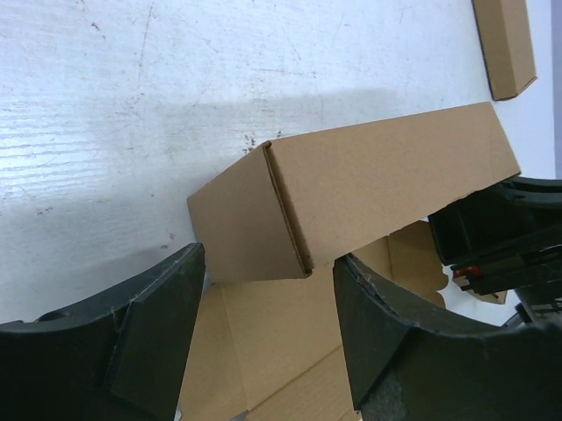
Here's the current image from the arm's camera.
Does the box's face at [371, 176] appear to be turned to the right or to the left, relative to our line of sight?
Right

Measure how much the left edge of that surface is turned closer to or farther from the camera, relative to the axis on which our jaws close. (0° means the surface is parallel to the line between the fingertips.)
29° closer

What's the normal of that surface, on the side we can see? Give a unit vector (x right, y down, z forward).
(0.48, -0.23, -0.85)

